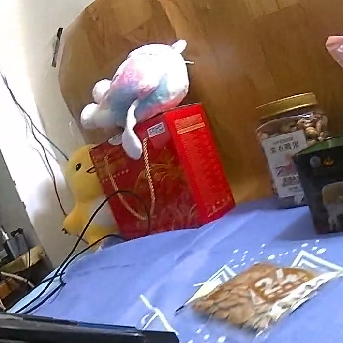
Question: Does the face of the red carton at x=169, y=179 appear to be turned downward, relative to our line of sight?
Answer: Yes

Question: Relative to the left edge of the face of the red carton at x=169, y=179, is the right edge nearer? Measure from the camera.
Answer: Yes

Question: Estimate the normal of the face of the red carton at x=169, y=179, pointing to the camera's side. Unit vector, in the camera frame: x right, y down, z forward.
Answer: x=-0.58, y=0.25, z=-0.77

